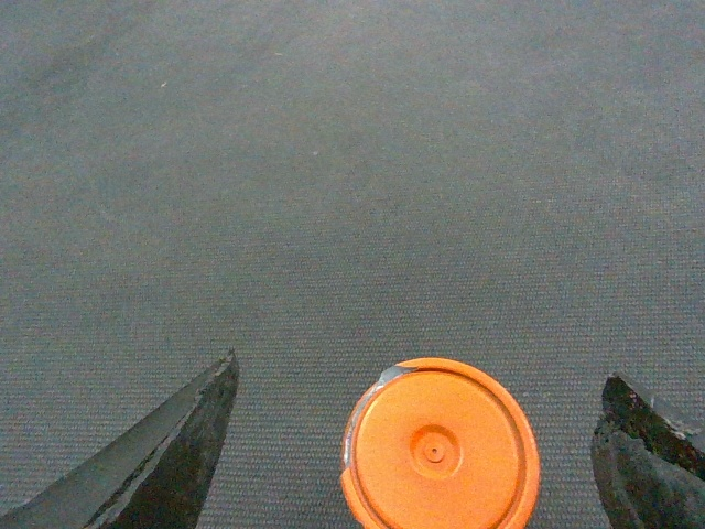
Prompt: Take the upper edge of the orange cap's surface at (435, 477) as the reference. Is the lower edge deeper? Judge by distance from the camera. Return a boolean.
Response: False

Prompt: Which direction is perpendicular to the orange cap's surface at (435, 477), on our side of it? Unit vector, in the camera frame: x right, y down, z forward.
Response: [-0.11, -0.56, -0.82]

